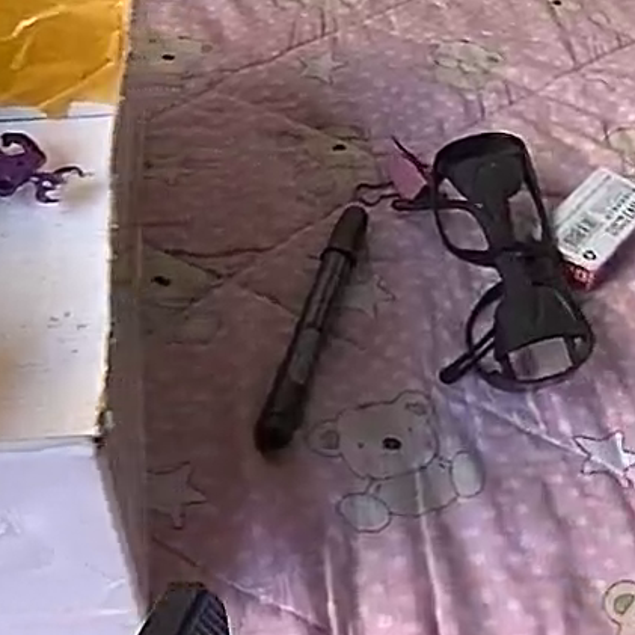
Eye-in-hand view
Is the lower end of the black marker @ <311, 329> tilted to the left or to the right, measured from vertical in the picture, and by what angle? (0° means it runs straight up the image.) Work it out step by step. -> Ends: lower <267, 455>; upper <358, 205>
Result: To the left by 20 deg
